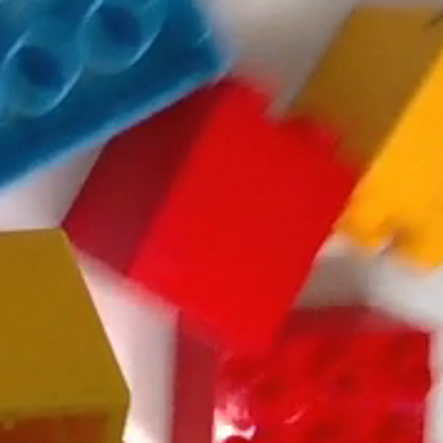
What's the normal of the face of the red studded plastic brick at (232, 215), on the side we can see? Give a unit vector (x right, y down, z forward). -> x=0.50, y=0.20, z=-0.84
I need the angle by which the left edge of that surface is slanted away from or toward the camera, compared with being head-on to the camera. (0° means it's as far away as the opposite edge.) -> 31 deg toward
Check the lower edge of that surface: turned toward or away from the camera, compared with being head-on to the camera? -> away
